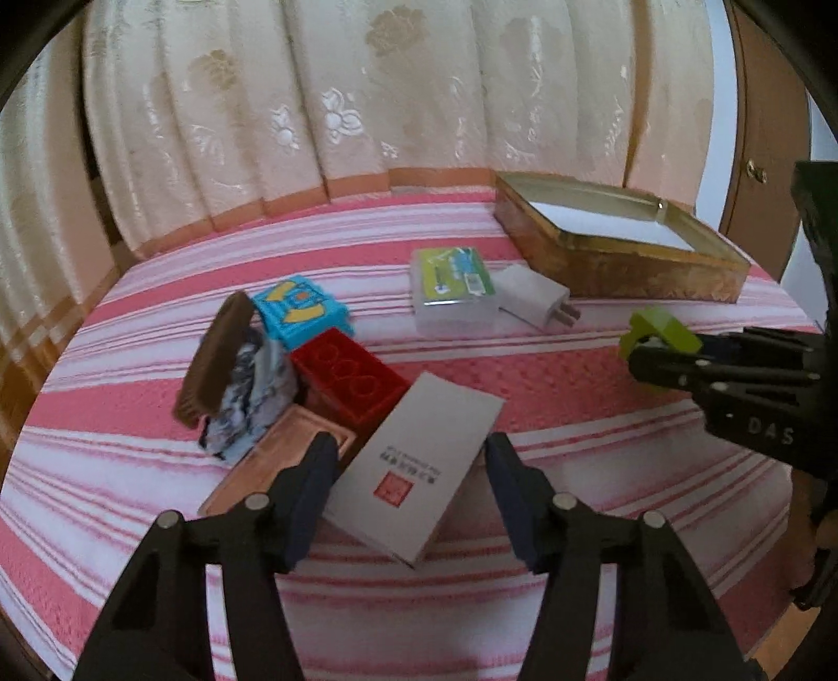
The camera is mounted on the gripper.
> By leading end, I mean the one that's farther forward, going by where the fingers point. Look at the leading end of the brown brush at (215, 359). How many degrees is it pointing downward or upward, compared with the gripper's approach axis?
30 degrees up
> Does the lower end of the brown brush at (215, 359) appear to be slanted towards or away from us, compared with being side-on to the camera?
Towards
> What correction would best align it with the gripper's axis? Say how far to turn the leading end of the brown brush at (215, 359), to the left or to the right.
Turn it 8 degrees right
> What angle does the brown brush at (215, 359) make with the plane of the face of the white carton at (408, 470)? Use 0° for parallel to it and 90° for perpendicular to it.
3 degrees
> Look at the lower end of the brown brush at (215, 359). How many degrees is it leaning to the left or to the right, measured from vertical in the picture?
21 degrees left
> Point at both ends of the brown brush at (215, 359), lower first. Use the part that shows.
(191, 428) and (244, 291)
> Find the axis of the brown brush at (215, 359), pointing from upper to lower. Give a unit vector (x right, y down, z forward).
[0.14, 0.67, -0.73]
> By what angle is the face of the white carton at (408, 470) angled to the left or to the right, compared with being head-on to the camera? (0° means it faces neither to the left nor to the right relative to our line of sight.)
5 degrees left
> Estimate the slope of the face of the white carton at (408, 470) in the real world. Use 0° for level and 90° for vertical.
2 degrees
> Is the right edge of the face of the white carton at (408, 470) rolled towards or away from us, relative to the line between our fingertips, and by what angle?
5 degrees towards
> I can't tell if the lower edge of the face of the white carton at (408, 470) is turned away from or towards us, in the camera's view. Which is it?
Towards
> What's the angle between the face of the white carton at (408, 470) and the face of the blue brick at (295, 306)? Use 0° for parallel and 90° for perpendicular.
3 degrees
